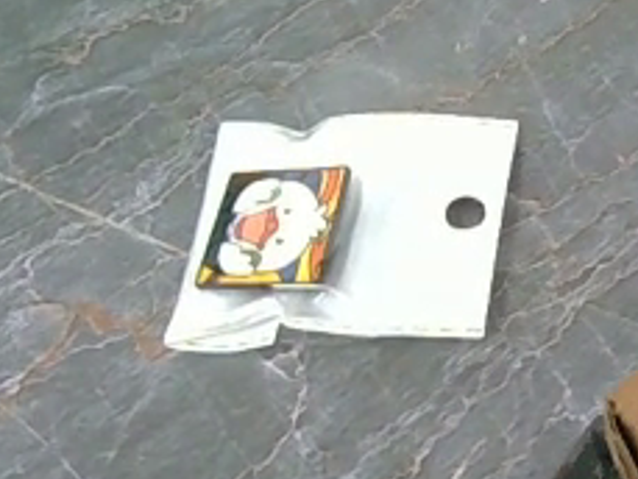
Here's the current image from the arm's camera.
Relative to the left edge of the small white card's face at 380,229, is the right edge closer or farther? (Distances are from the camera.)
Closer
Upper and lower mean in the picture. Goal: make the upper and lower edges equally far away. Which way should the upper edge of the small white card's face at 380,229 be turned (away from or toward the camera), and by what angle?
Turn it toward the camera by 34 degrees
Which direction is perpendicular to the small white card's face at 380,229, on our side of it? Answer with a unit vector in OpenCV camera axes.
(-0.30, -0.53, -0.79)
